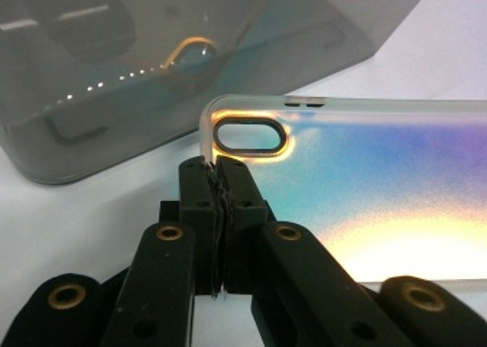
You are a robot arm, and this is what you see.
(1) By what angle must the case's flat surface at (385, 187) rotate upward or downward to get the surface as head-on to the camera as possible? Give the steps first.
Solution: Normal (right, down, forward): (0.19, -0.32, -0.93)
Result: Turn it 20° down
